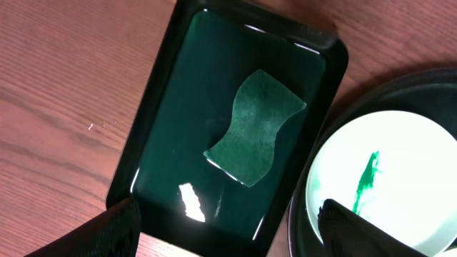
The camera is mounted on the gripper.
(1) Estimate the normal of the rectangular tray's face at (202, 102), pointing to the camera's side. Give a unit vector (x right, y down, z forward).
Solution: x=-0.03, y=0.06, z=-1.00
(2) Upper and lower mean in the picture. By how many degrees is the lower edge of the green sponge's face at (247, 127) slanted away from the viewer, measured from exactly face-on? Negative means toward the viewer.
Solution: 6
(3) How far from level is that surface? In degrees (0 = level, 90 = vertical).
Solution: 5°.
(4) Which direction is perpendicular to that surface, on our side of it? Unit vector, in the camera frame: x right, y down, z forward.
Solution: x=-0.10, y=0.11, z=-0.99
